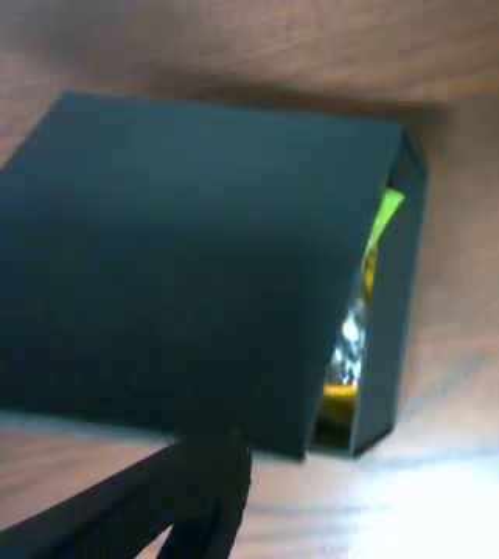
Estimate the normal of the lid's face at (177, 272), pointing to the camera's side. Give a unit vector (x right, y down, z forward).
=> x=-0.40, y=-0.48, z=-0.78
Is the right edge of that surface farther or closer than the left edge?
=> closer
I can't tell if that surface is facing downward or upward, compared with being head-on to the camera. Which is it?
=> upward
